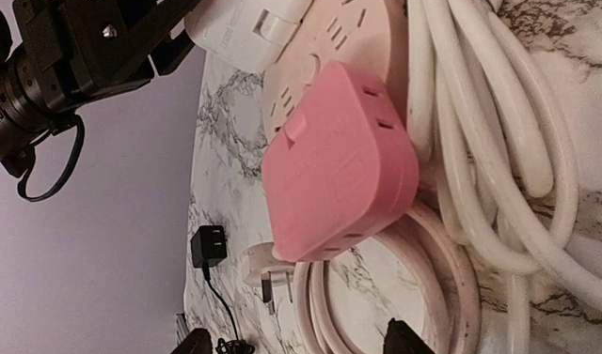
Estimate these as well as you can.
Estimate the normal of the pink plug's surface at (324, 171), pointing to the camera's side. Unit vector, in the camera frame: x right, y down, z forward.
x=-0.84, y=-0.07, z=-0.54
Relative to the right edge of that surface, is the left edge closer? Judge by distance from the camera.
no
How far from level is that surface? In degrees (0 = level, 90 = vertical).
2°
